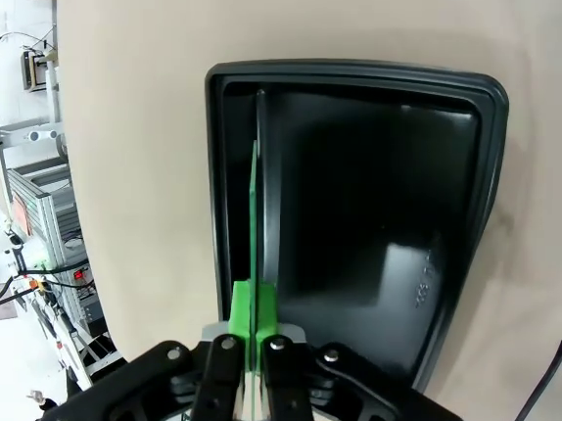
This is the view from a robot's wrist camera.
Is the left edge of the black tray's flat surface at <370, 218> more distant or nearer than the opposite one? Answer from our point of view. More distant.
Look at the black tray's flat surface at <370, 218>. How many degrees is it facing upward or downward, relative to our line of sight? Downward by 20 degrees.
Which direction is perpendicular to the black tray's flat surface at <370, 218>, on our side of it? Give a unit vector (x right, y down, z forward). x=-0.61, y=0.29, z=-0.74
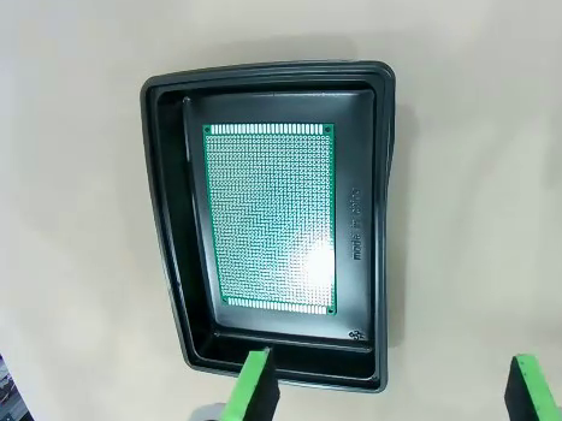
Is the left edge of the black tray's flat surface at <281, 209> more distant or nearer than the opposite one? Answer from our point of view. More distant.
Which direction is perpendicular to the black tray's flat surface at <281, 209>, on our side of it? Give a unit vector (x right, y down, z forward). x=-0.32, y=0.30, z=-0.90
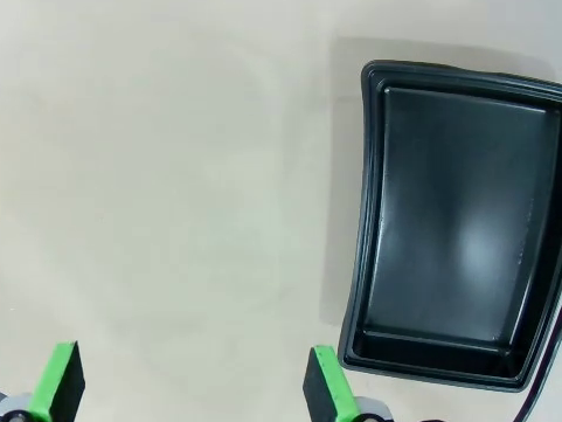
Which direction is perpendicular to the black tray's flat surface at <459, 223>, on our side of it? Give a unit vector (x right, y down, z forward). x=-0.25, y=0.29, z=-0.93
